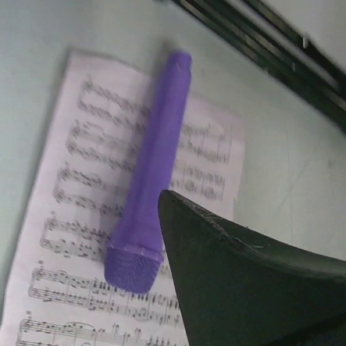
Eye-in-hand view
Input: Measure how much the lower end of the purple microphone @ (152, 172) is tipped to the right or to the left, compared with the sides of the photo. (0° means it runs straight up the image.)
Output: 14 degrees left.
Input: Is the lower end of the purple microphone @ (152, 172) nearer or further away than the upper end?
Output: Nearer.
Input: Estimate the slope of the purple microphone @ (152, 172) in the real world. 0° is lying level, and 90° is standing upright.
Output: 5 degrees.
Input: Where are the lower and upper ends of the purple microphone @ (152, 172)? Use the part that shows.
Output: (122, 289) and (182, 52)
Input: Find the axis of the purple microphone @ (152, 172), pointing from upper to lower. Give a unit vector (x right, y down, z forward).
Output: x=-0.20, y=0.90, z=-0.38
